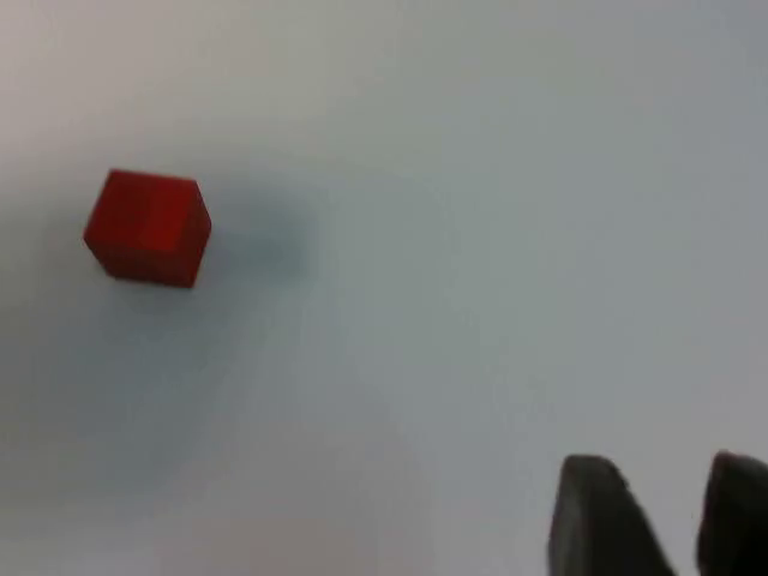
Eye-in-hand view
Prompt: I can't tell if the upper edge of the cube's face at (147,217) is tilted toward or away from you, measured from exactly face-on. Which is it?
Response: Away.

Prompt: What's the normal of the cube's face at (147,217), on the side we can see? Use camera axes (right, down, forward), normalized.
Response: x=0.03, y=-0.46, z=-0.89

